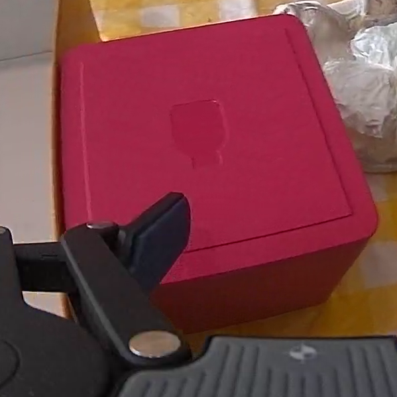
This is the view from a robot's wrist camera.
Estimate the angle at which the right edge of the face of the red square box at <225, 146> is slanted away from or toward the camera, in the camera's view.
1° toward
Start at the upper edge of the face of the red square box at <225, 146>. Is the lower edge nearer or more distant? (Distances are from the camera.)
nearer
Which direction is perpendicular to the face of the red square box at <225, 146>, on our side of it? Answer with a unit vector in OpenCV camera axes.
[-0.07, -0.40, -0.91]
